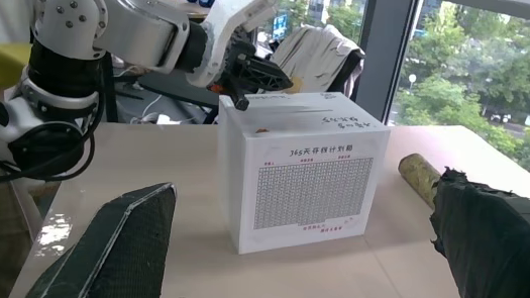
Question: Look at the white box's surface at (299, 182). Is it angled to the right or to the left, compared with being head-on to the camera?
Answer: right

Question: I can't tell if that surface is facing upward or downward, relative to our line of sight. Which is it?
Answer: down

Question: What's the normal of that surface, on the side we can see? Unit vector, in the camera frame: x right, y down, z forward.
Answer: [0.30, 0.31, -0.90]

